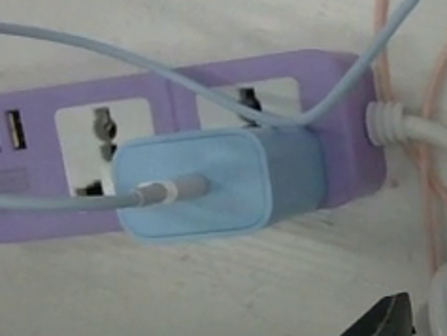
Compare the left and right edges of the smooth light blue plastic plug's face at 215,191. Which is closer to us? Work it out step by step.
Normal (right, down, forward): [-0.47, 0.07, -0.88]
Result: the right edge
